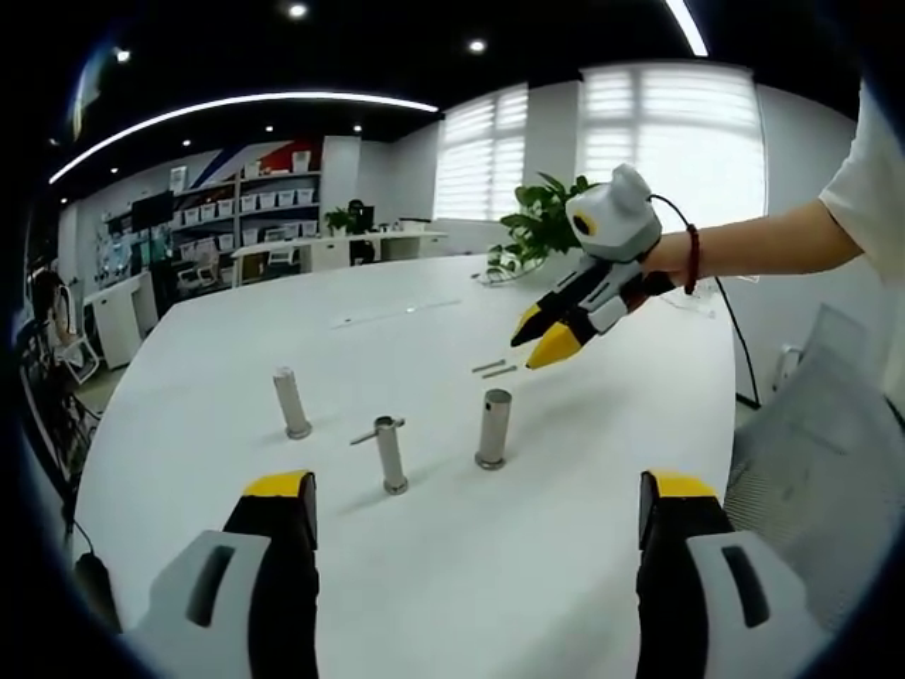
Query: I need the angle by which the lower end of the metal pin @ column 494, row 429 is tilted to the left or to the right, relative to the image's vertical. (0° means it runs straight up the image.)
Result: 7° left.
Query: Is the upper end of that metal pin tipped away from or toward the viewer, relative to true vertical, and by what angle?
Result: 1° away.
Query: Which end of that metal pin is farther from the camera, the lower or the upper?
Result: Lower.
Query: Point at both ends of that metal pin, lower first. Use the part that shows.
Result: column 488, row 470 and column 498, row 389
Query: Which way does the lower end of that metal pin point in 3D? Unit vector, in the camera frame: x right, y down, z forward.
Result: [-0.02, 0.93, 0.38]
